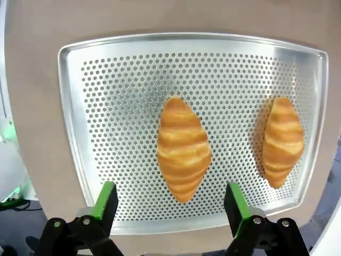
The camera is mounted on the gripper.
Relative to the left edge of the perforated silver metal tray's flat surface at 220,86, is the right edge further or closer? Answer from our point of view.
further
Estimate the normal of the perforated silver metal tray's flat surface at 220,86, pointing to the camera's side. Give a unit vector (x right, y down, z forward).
x=0.07, y=0.30, z=-0.95
